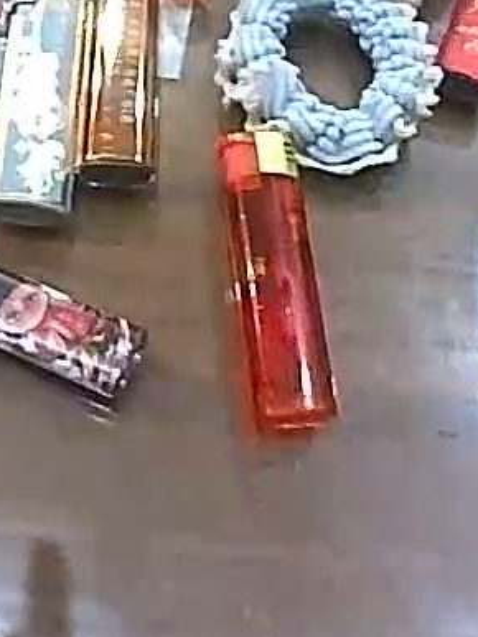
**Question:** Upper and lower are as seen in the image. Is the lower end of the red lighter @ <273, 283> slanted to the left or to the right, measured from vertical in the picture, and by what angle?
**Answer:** to the right by 9 degrees

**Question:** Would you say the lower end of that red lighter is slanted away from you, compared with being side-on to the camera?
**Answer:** no

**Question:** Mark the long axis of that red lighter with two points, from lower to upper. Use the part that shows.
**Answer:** <296, 439> and <249, 126>

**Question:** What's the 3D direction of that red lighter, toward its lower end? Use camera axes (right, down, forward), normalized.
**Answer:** x=0.12, y=0.92, z=-0.37

